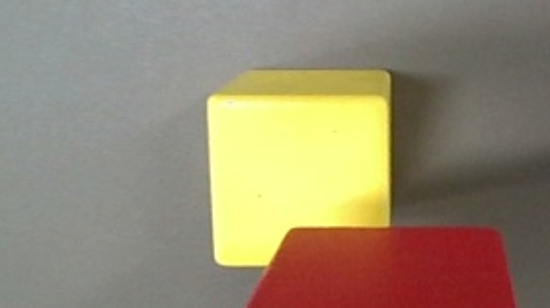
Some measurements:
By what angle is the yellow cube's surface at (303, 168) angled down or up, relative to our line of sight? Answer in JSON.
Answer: {"direction": "down", "degrees": 18}
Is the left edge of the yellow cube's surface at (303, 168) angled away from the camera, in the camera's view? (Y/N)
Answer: Y
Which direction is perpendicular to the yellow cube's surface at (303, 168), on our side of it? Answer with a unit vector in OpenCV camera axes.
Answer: x=-0.20, y=0.28, z=-0.94
